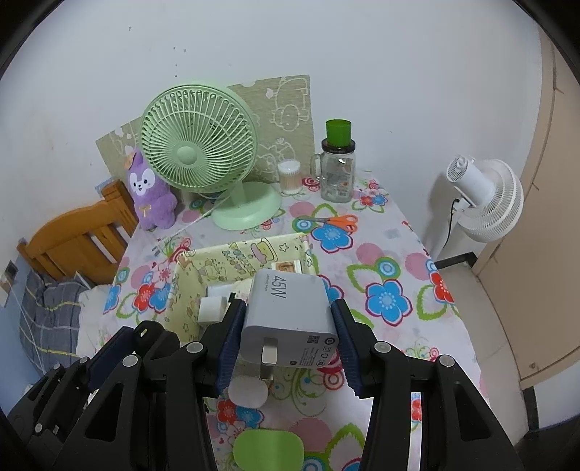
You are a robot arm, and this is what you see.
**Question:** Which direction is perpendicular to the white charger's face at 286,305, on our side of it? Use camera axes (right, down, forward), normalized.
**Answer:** x=0.16, y=-0.91, z=-0.38

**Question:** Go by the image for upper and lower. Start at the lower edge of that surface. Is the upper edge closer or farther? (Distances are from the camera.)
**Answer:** farther

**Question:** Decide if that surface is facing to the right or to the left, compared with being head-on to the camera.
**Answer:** right

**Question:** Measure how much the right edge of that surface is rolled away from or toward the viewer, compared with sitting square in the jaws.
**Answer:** 9° away

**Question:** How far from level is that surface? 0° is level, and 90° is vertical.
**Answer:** 27°

